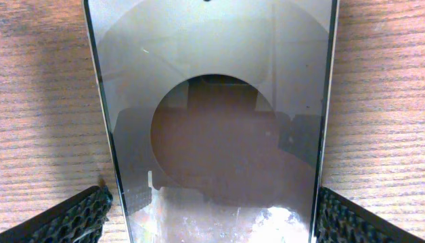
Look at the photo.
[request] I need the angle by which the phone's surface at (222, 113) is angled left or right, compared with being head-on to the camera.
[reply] Right by 2 degrees.
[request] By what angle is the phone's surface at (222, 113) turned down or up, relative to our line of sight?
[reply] Down by 14 degrees.
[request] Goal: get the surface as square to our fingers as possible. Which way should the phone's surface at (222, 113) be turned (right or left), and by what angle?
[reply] Turn it right by 1 degree.
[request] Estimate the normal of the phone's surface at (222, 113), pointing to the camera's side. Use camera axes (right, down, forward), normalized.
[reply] x=-0.01, y=0.28, z=-0.96
